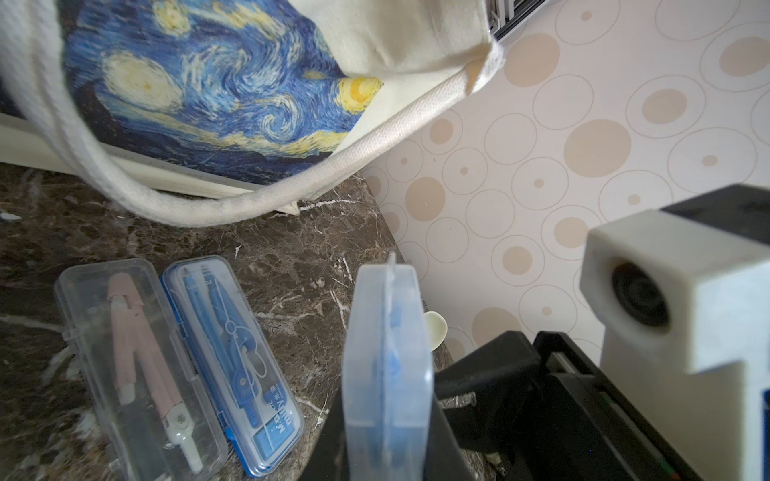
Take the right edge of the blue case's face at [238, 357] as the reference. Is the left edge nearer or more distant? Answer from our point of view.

nearer

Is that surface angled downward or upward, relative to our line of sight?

up

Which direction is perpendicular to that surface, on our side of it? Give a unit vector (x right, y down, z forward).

[0.77, -0.49, -0.40]

